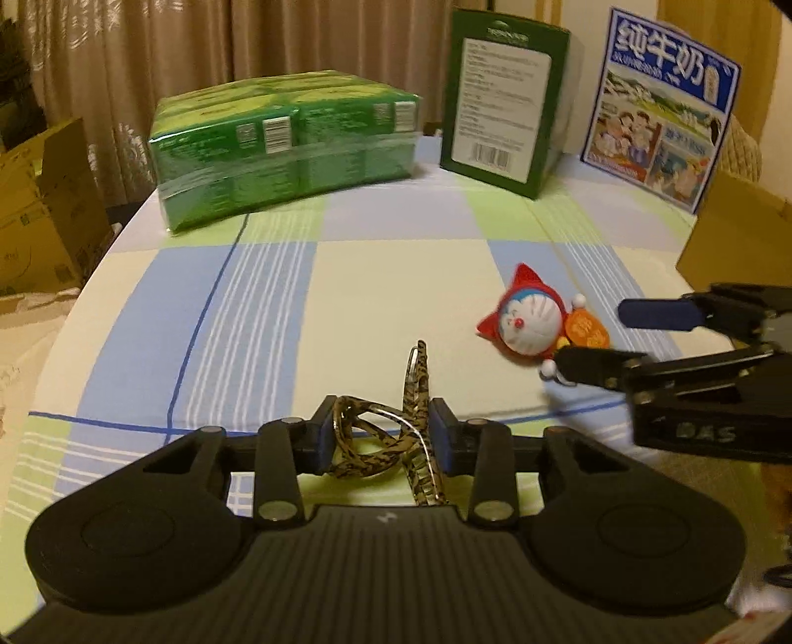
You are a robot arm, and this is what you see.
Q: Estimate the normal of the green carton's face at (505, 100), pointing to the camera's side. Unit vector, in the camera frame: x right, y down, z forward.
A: x=-0.51, y=0.60, z=-0.62
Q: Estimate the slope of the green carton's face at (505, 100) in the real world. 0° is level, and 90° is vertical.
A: 89 degrees.
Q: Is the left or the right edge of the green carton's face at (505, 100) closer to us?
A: The right edge.
